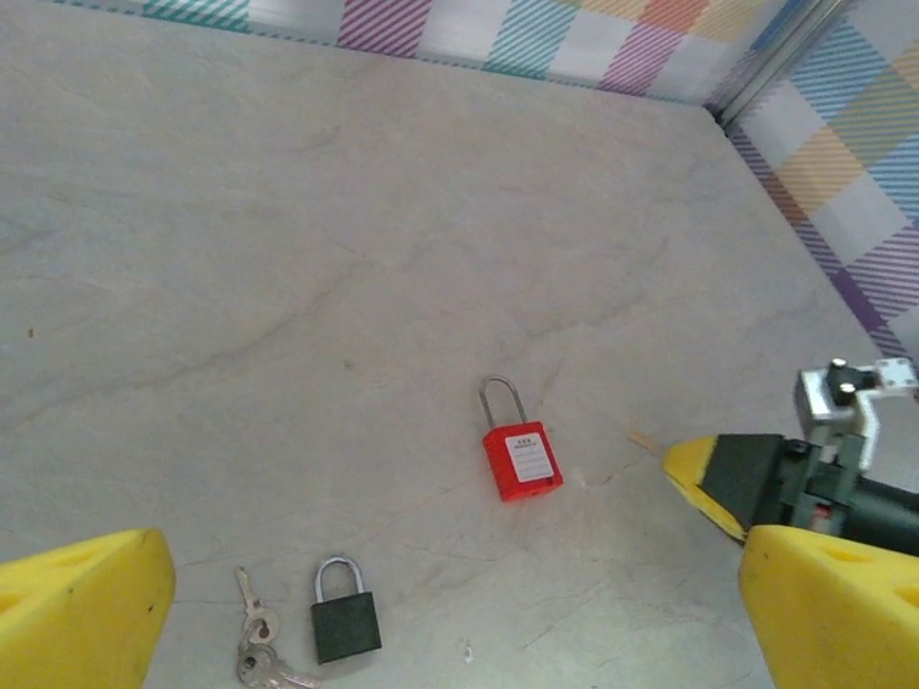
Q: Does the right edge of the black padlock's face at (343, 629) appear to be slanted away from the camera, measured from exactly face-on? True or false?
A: true
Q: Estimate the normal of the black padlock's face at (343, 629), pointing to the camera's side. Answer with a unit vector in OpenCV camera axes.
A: [0.38, -0.46, -0.80]
